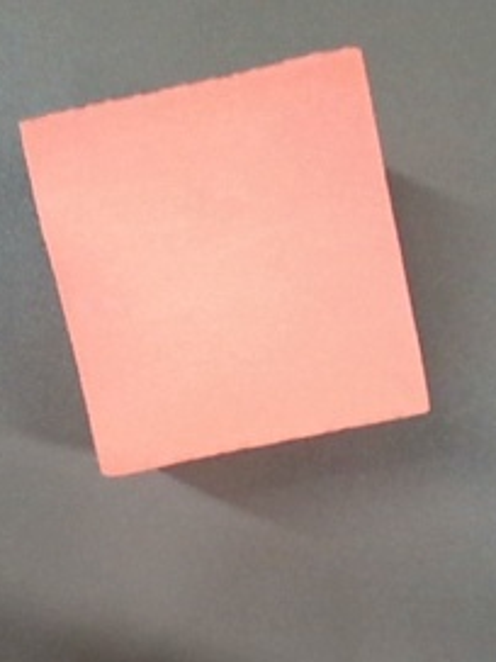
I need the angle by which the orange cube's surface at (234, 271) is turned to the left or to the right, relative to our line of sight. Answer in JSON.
{"direction": "left", "degrees": 2}
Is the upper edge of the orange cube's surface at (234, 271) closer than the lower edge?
Nope.
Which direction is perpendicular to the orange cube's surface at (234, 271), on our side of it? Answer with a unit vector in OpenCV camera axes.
[-0.01, -0.09, -1.00]
